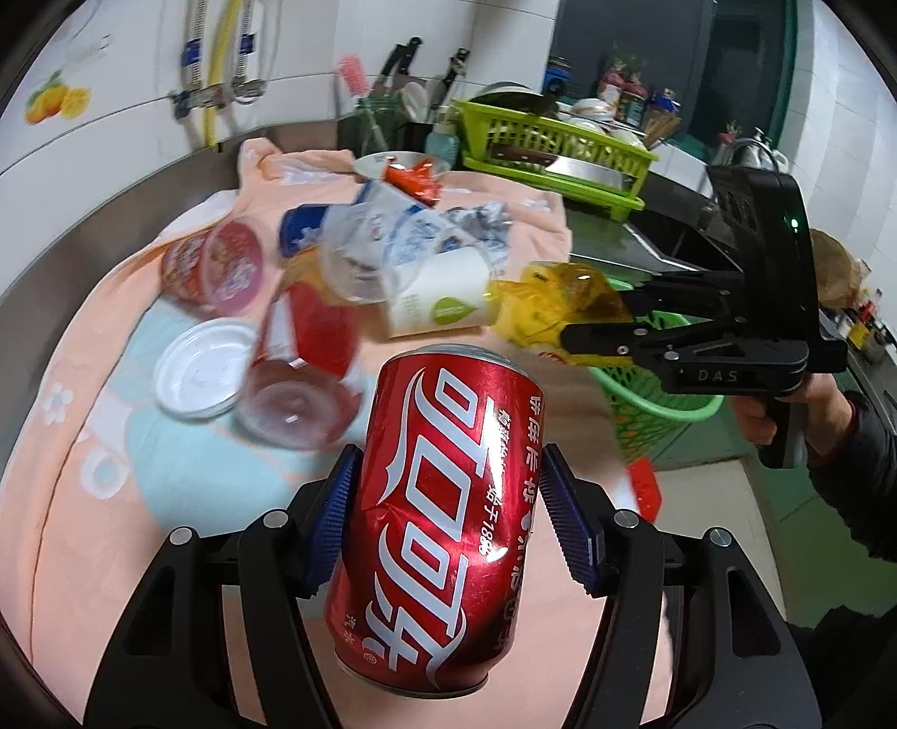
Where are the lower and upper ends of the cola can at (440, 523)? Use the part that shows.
(403, 694) and (474, 346)
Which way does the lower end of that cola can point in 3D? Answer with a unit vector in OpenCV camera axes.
x=-0.19, y=0.83, z=-0.53
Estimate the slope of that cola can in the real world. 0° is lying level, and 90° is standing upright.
14 deg.
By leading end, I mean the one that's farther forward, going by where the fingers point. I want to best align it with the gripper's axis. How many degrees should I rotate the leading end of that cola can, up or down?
Turn it down by 42 deg.
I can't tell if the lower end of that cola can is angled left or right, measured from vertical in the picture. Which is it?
Left.
